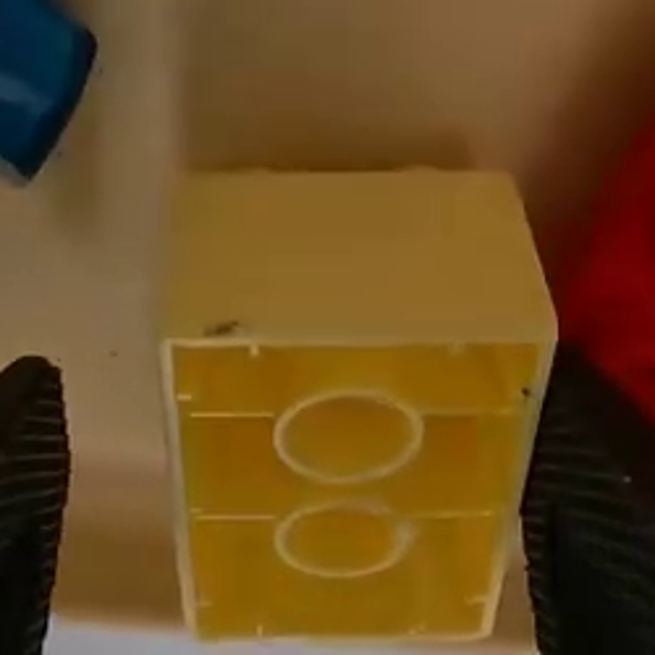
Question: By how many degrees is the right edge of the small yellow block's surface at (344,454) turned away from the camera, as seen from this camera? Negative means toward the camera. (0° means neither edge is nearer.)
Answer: 3

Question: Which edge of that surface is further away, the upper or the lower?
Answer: Lower

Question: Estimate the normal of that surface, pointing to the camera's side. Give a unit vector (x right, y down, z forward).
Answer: x=0.02, y=0.73, z=-0.68

